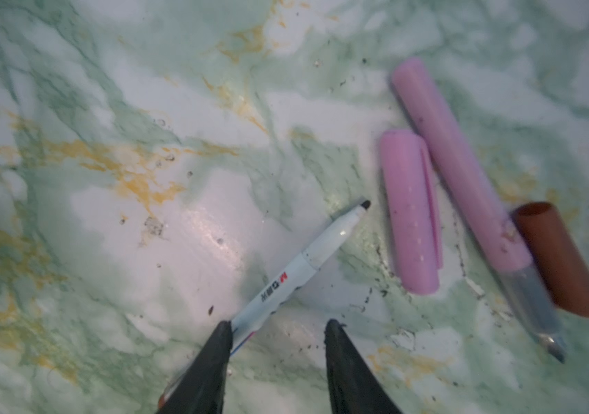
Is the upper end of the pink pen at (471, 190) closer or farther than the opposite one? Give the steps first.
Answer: Ends: upper (402, 62); lower (563, 361)
Axis, lower to upper (right, down, forward): (-0.53, -0.84, -0.13)
Result: Closer.
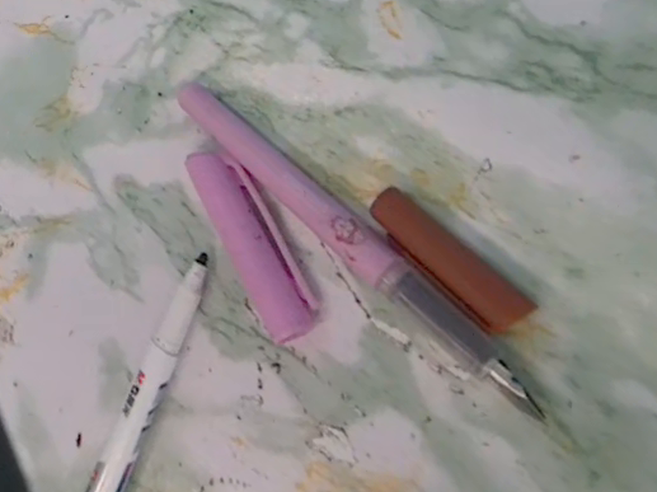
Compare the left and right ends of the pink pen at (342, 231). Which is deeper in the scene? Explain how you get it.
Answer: Ends: right (548, 414); left (181, 87)
Axis, left to right (right, down, forward): (0.72, 0.65, -0.23)
Result: Left.
